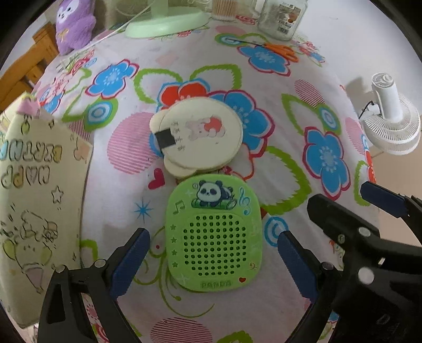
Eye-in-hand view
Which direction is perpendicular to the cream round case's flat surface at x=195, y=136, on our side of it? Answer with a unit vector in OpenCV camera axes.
[0.08, -0.29, -0.95]
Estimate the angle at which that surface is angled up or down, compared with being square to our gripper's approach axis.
Up by 28 deg.
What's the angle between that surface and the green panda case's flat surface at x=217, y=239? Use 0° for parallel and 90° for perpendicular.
2 deg.
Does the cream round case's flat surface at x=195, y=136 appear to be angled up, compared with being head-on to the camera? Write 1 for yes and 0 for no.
1
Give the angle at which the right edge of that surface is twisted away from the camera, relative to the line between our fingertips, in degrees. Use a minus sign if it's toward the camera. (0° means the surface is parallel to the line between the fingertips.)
4
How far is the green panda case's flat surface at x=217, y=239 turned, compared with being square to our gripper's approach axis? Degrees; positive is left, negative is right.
-3
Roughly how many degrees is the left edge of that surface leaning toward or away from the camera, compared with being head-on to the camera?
Toward by 5 deg.
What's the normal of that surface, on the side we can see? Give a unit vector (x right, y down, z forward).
[0.05, -0.29, -0.96]
